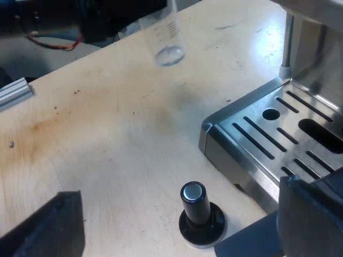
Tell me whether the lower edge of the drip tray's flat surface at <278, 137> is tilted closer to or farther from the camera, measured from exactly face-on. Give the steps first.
Normal (right, down, forward): x=-0.21, y=-0.68, z=-0.71
Result: Closer.
